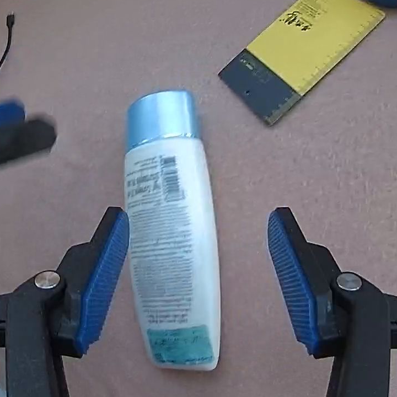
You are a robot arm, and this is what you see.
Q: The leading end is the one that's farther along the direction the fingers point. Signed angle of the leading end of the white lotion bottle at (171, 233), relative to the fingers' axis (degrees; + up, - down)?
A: 53
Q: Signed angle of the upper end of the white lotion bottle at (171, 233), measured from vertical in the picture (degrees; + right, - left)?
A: -6
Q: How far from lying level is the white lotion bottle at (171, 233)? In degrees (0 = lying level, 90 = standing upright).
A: 4 deg
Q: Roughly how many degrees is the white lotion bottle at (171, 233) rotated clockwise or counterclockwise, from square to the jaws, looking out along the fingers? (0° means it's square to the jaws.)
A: 8 deg counterclockwise
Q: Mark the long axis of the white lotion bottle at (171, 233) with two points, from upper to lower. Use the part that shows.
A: (158, 91) and (188, 373)
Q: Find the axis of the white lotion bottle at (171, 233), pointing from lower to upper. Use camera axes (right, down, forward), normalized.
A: [-0.12, -0.98, 0.17]
